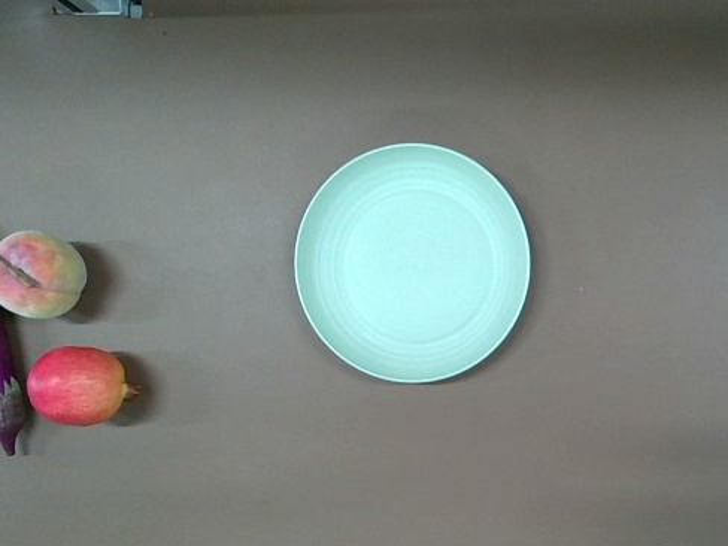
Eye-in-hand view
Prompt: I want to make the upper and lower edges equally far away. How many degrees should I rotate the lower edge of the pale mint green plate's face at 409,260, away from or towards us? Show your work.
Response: Normal (right, down, forward): [-0.23, -0.08, -0.97]
Result: Turn it 6 deg away from us

